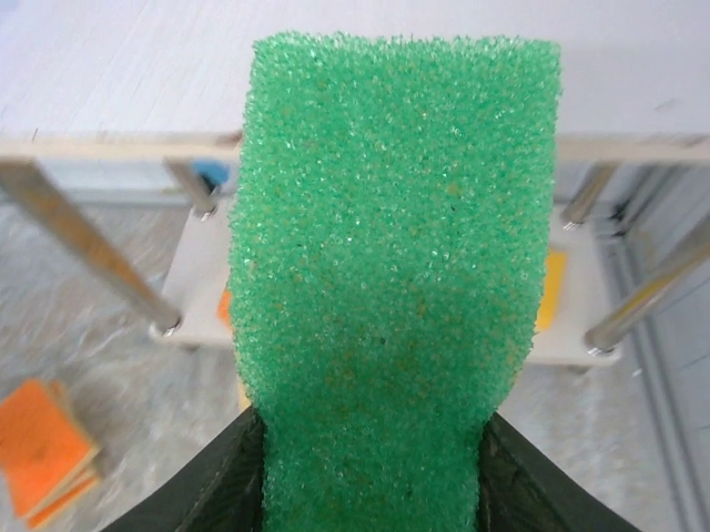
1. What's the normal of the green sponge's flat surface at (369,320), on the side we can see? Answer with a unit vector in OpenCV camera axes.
x=-0.02, y=0.07, z=-1.00
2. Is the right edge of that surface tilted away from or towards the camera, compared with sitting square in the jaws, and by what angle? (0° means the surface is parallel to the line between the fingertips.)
1 deg away
